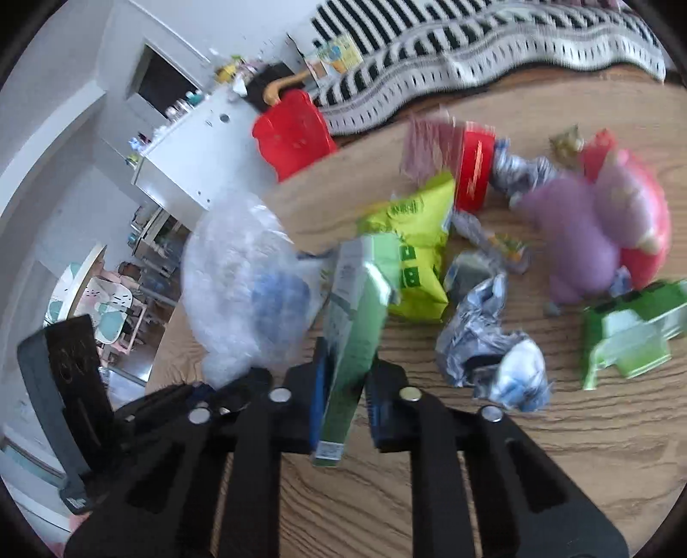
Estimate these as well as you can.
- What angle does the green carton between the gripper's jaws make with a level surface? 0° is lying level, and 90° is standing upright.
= 26°
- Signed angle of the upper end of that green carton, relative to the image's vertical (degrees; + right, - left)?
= 13
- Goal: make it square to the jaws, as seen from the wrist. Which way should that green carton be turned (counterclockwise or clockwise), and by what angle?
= Turn it counterclockwise by 12°
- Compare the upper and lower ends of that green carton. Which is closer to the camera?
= The upper end
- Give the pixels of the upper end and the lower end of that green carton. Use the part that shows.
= <380, 230> and <325, 467>
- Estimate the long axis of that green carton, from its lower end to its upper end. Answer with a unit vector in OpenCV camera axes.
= x=0.20, y=-0.98, z=-0.09
